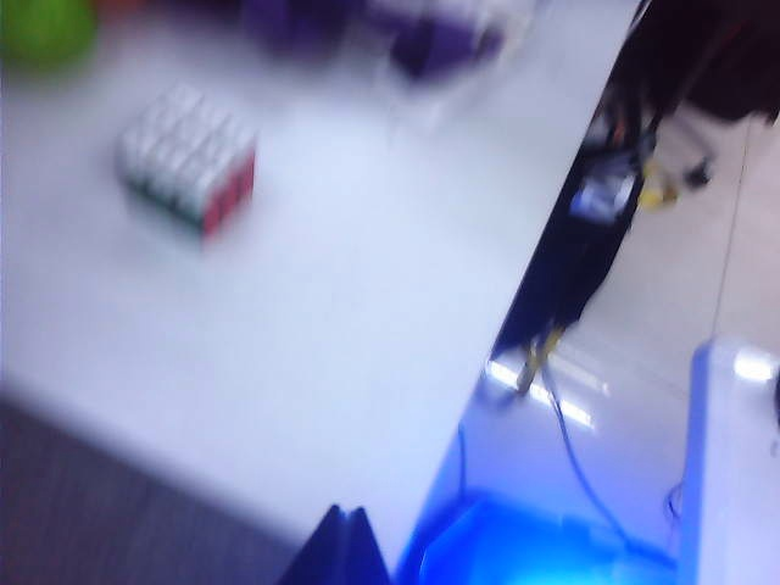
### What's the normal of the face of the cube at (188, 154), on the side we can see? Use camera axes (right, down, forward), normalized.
(0.25, -0.42, -0.87)

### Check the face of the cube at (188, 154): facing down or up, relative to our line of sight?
up

